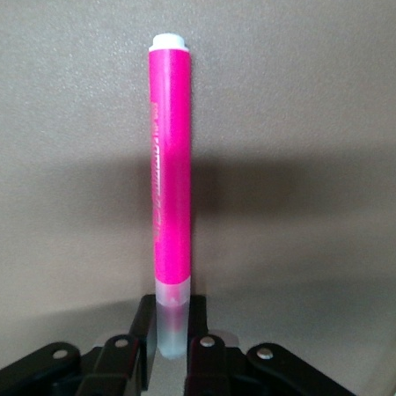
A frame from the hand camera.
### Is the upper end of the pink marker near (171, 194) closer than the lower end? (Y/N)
Y

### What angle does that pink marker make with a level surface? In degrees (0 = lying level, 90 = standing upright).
3 degrees

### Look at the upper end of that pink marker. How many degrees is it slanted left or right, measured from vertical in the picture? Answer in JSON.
{"direction": "left", "degrees": 1}

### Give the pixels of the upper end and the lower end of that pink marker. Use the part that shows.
(169, 33) and (173, 357)

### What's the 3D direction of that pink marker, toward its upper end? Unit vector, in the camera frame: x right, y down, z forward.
x=0.01, y=-0.96, z=-0.29

